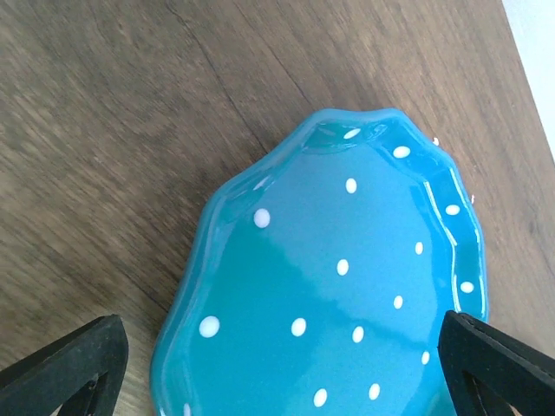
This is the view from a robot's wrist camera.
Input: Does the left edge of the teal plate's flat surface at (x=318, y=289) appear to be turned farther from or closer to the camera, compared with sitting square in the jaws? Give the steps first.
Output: Normal (right, down, forward): (0.55, 0.01, -0.83)
Line between the fingertips: (1.00, -0.01, -0.02)
Result: closer to the camera
